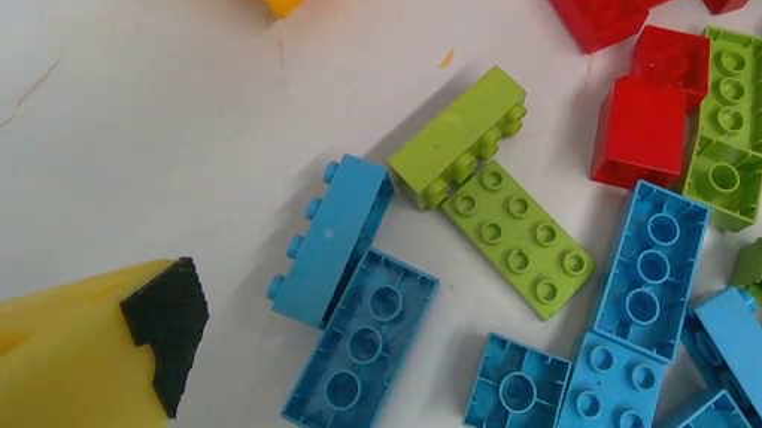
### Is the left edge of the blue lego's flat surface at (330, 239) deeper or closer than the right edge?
deeper

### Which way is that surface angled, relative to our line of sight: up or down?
up

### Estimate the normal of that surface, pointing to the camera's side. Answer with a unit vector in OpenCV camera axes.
x=-0.14, y=-0.25, z=-0.96

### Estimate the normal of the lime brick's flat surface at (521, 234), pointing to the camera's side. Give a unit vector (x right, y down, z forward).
x=-0.13, y=-0.24, z=-0.96

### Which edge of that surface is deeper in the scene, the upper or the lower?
upper

